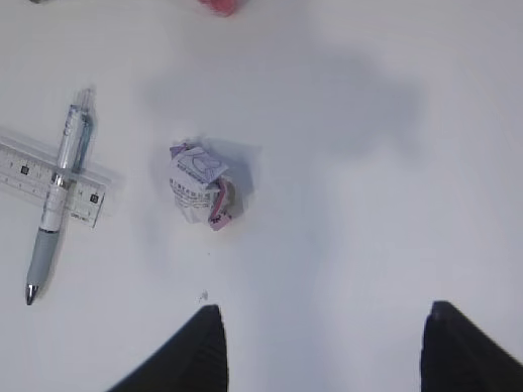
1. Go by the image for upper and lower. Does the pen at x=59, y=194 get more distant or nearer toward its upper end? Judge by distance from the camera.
Nearer
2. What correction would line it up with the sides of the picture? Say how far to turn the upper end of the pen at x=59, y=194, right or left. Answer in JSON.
{"turn": "left", "degrees": 16}
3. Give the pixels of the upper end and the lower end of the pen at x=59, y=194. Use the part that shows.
x=89, y=88 and x=28, y=304
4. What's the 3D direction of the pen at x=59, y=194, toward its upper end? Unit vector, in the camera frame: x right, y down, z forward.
x=0.32, y=-0.94, z=-0.14
